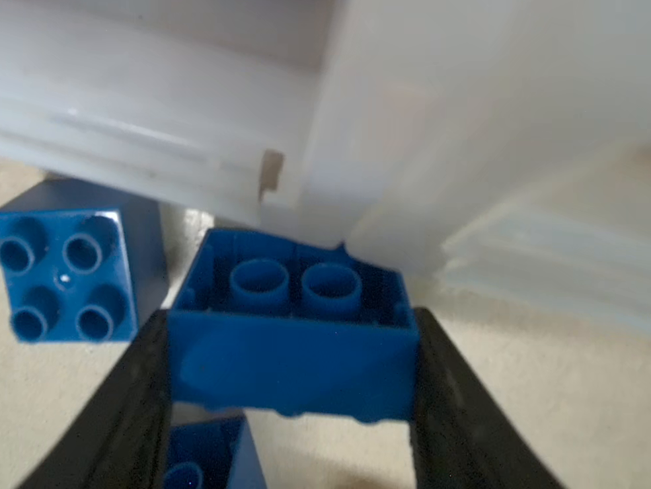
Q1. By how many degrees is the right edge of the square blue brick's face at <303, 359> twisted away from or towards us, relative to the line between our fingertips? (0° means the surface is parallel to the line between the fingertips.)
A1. 4 degrees towards us

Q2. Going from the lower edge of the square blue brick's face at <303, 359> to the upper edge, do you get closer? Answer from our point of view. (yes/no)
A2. Yes

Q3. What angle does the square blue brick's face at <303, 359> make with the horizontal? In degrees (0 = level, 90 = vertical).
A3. 5 degrees

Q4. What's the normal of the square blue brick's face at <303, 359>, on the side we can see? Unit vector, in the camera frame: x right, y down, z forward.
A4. (0.01, 0.45, -0.89)

